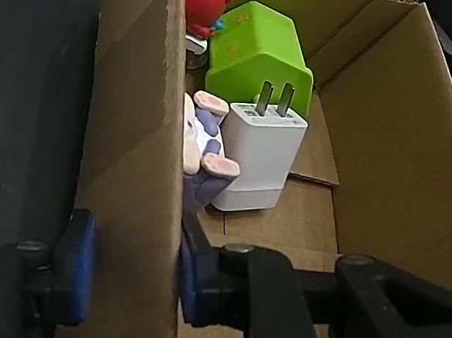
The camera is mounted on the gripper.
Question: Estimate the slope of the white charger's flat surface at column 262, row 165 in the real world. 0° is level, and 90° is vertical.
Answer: 51 degrees

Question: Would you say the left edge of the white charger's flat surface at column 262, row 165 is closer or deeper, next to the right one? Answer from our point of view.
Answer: Closer

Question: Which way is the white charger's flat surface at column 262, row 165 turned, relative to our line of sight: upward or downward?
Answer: Down

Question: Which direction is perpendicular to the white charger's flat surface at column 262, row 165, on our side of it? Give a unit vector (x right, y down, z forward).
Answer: (0.48, 0.48, -0.73)

